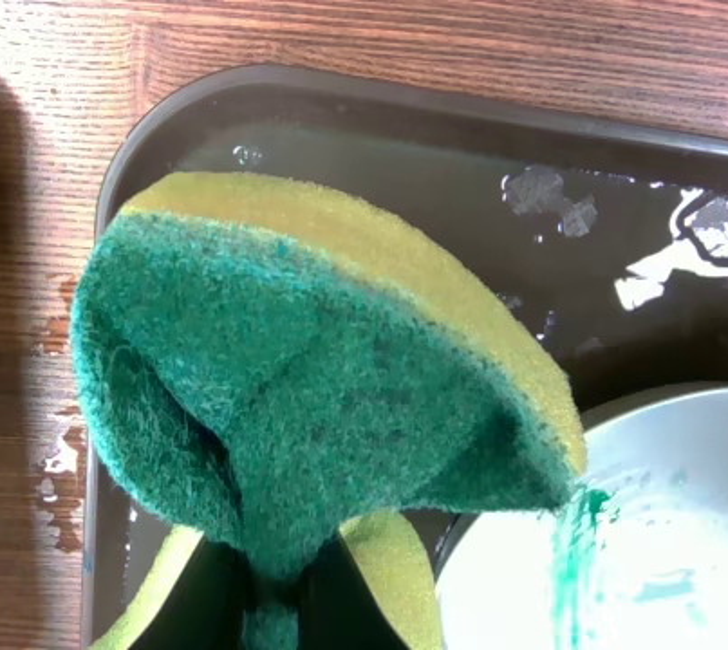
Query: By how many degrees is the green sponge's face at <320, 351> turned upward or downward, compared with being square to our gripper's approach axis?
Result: 2 degrees down
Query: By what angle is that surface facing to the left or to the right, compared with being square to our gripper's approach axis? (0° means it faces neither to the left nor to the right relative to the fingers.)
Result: 5 degrees left
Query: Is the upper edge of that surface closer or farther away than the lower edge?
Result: closer
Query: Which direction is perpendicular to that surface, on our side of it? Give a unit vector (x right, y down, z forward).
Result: x=0.04, y=0.47, z=-0.88
